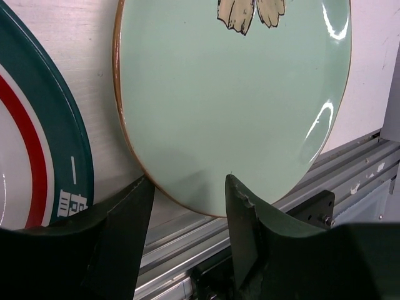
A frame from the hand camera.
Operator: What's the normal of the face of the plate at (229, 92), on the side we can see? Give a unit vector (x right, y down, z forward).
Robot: (0.56, 0.21, -0.80)
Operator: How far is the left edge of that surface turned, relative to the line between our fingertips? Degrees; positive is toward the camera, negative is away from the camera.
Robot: 34
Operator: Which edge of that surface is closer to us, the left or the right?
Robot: the left edge
